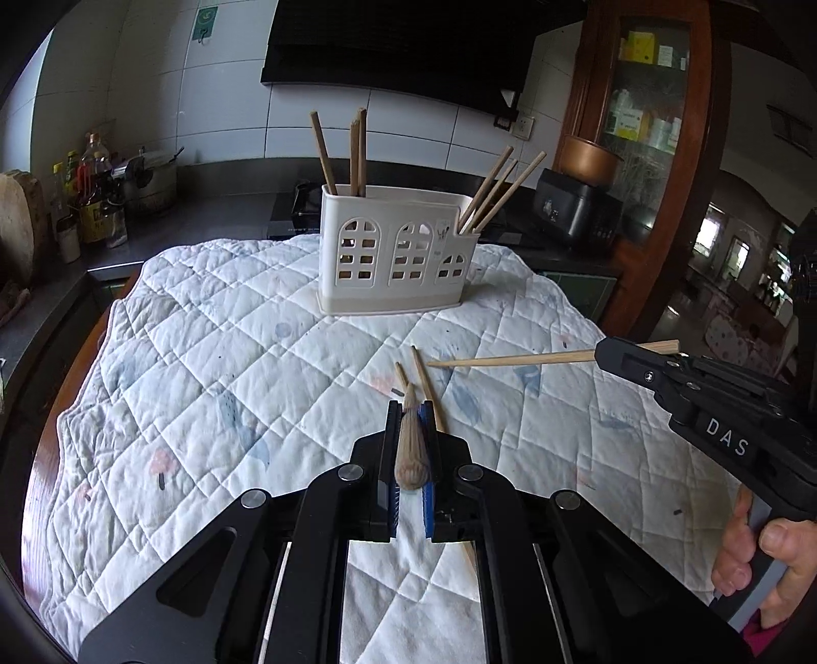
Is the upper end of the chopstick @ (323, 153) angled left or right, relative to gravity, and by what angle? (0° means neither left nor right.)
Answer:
19° left.
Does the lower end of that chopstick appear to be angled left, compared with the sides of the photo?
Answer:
Nope.
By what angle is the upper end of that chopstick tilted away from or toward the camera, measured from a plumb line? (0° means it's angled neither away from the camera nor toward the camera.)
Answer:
23° toward.
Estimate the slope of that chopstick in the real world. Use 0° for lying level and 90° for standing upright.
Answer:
61°.
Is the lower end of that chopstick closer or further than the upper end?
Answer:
Further.
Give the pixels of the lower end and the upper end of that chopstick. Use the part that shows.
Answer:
(334, 196) and (312, 110)
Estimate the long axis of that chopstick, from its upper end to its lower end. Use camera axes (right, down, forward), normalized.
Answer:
(0.05, 0.48, 0.88)
